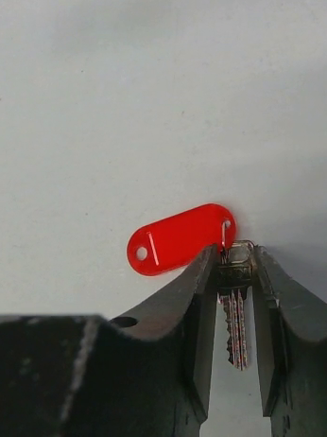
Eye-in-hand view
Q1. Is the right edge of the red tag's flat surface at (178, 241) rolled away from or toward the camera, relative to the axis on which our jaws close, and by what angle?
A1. toward the camera by 9 degrees

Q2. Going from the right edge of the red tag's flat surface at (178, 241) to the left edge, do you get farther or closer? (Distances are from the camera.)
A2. farther

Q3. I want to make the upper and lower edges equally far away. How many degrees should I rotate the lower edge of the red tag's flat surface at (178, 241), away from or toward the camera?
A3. turn it away from the camera by 6 degrees

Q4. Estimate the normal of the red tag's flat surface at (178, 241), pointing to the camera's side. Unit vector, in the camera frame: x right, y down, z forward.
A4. (-0.35, -0.15, -0.92)

